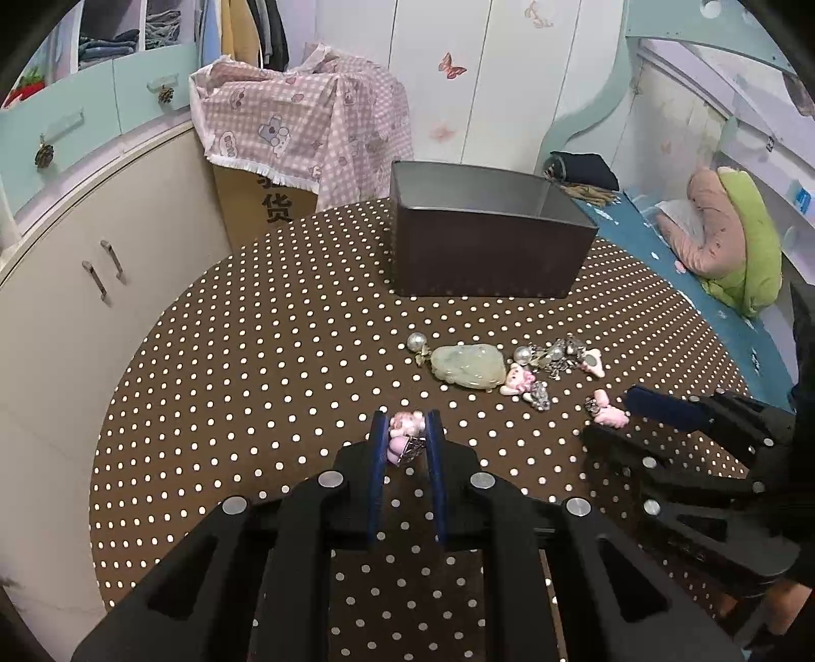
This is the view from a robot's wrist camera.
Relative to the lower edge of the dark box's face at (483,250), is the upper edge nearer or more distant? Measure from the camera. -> nearer
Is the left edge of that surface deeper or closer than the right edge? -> closer
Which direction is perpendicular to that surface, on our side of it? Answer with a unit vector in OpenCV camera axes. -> (0.09, 0.75, -0.65)
